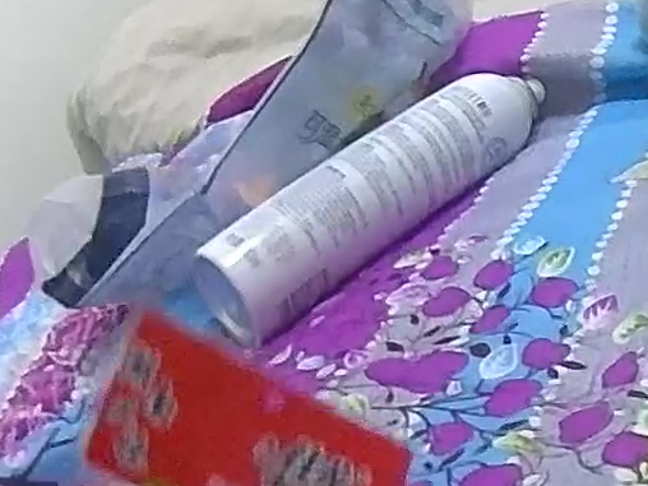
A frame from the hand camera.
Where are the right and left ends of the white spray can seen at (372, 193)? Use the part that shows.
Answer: (540, 83) and (213, 315)
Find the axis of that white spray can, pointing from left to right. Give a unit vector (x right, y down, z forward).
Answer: (0.74, -0.53, 0.40)
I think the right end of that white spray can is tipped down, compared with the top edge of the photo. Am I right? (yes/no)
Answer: no
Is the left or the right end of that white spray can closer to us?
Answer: the left end
